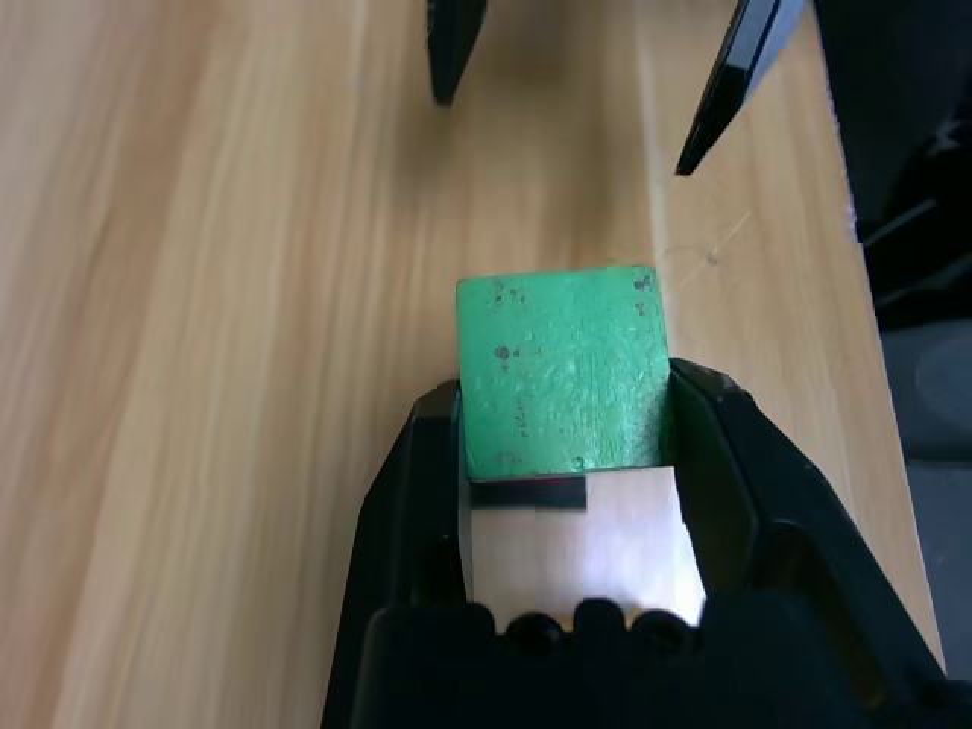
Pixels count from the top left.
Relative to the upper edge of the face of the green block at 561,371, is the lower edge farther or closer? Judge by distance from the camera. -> closer
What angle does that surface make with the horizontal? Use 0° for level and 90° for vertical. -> 6 deg
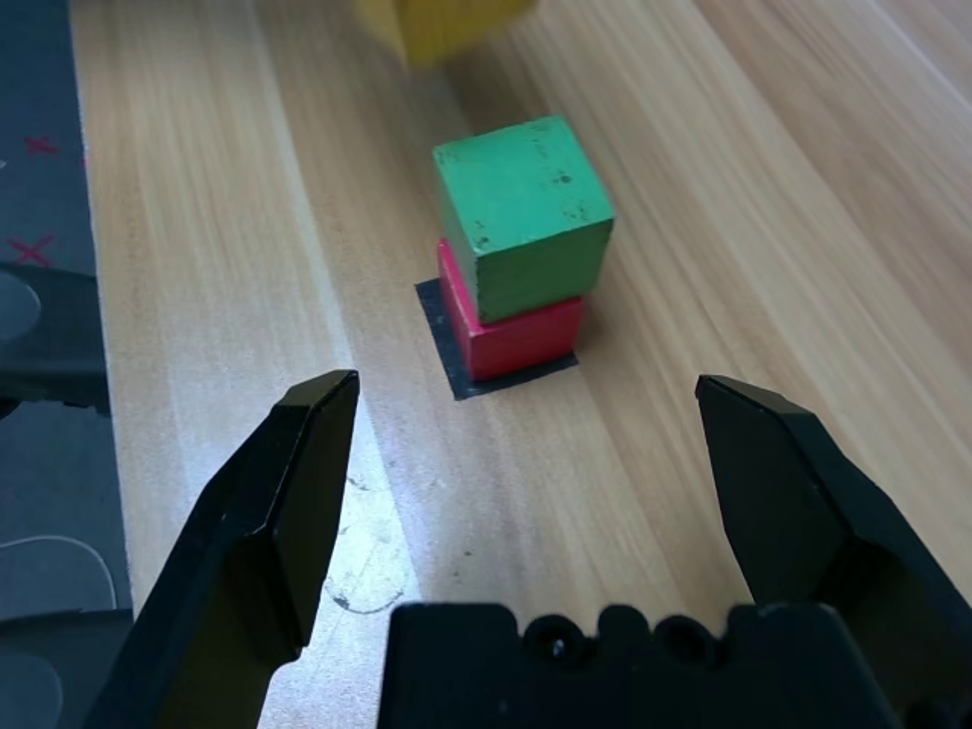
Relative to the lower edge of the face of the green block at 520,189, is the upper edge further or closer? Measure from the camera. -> further
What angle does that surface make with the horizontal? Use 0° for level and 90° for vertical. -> 2 deg
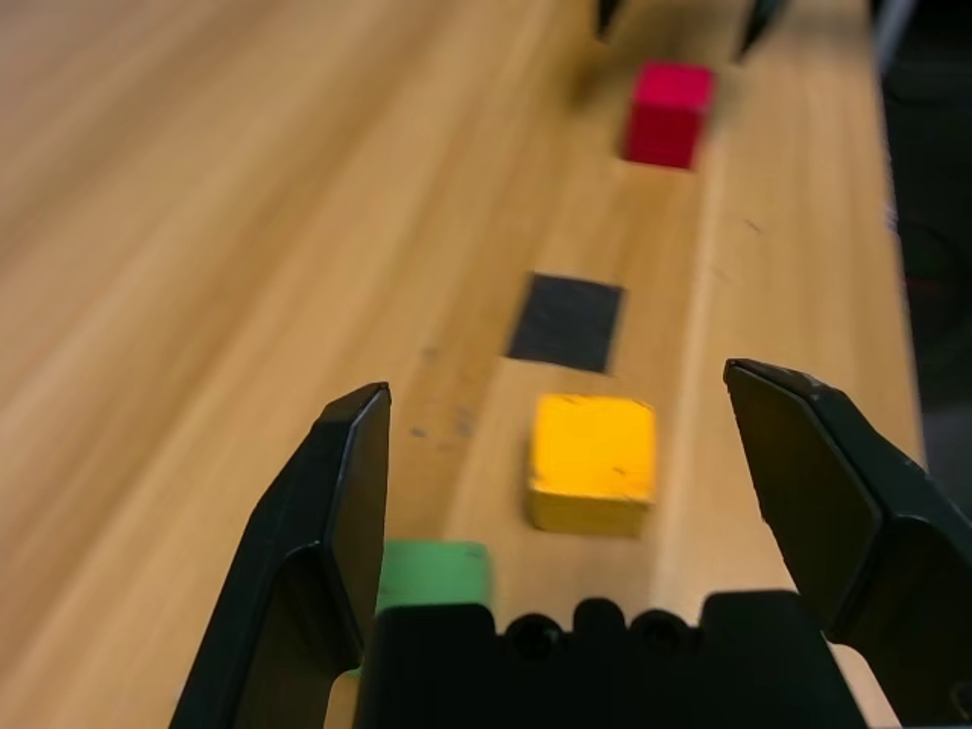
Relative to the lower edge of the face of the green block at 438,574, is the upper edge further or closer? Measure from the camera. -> further
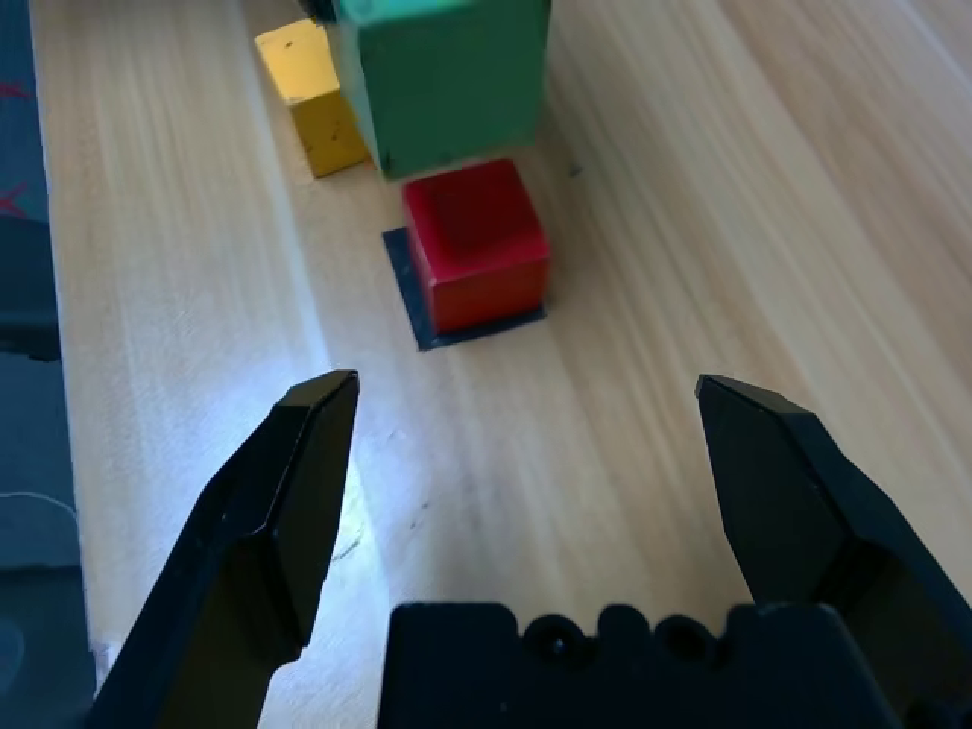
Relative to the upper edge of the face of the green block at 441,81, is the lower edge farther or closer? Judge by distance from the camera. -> farther
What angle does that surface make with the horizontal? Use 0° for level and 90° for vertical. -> 86 deg
